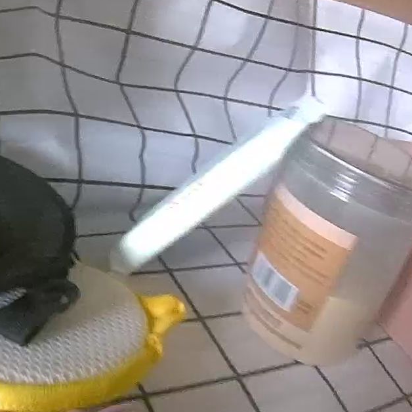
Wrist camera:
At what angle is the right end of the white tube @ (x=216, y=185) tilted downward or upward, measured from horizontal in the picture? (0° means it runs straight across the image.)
39 deg upward
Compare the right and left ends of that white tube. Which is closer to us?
The right end
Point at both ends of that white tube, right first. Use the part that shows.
(x=320, y=102) and (x=110, y=269)
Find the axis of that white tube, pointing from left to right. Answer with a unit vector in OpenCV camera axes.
x=0.74, y=-0.57, z=-0.36
